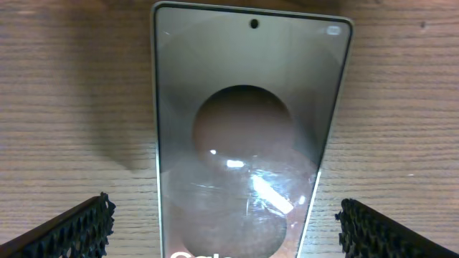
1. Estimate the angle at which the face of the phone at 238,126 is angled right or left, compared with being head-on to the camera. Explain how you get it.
Normal (right, down, forward): [0.01, 0.35, -0.94]
Result: 3 degrees right
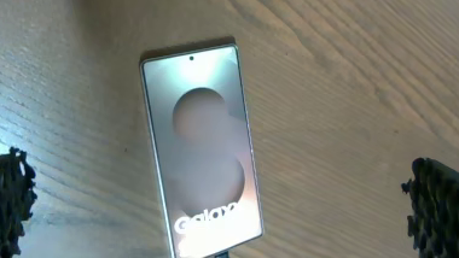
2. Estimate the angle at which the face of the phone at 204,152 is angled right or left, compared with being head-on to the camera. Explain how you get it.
Normal (right, down, forward): [0.38, 0.23, -0.90]
Result: 19 degrees right
